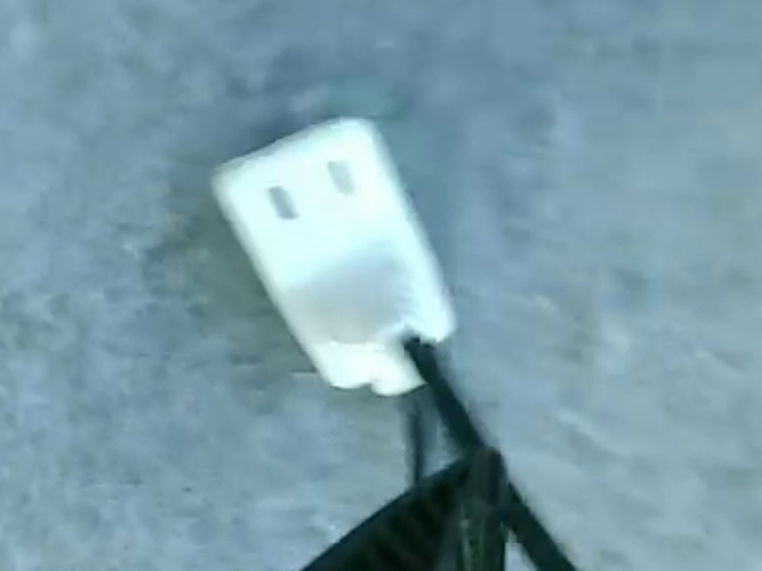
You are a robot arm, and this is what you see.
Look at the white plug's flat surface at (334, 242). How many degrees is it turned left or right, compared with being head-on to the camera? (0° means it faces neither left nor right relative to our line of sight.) 0 degrees.
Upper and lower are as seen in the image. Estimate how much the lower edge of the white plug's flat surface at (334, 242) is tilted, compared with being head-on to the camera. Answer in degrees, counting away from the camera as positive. 5
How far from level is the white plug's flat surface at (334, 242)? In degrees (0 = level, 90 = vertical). 9 degrees.
